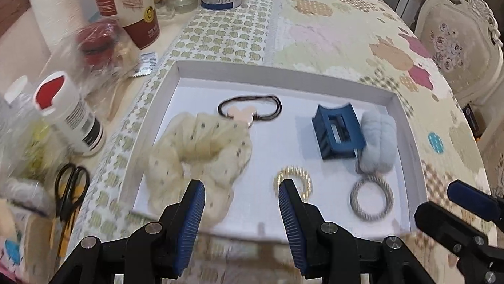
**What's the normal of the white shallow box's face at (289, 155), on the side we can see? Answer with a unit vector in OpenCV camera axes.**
(0.07, -0.51, -0.86)

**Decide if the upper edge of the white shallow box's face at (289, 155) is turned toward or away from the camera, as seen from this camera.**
away

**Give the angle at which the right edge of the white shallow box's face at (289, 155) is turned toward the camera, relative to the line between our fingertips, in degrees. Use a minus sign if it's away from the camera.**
-1

